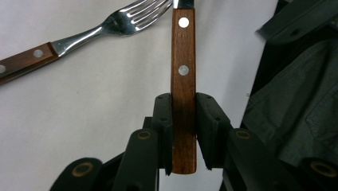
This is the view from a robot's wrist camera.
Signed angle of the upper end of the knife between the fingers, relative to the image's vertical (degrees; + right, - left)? -1
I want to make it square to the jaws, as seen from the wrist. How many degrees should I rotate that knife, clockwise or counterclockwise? 0°
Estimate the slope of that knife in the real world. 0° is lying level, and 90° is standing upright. 0°
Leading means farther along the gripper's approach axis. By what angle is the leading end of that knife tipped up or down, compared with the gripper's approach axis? up by 71°
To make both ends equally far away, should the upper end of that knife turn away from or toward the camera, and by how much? turn it toward the camera by 5°
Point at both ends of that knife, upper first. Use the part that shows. (x=183, y=0) and (x=185, y=174)
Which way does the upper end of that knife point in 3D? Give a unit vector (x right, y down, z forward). x=-0.01, y=-1.00, z=0.03
